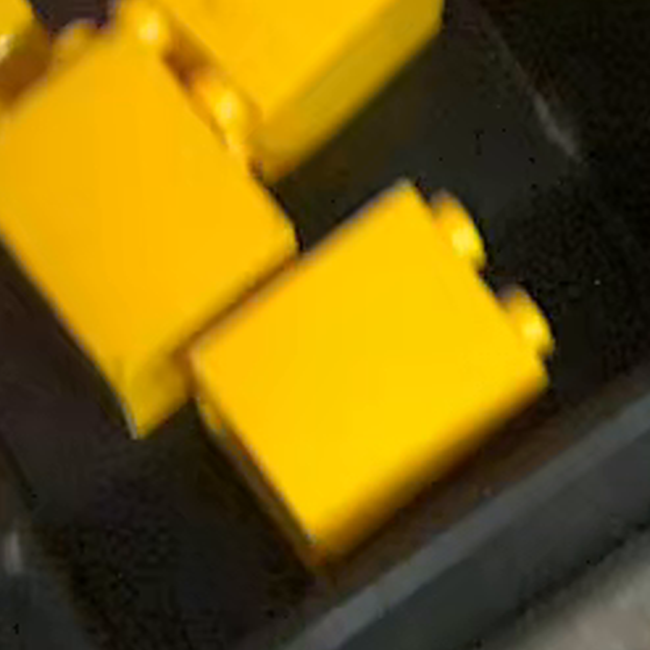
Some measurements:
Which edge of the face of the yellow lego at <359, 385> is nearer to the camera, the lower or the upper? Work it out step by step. Normal (right, down, forward): x=0.02, y=-0.25, z=-0.97
Result: the lower edge
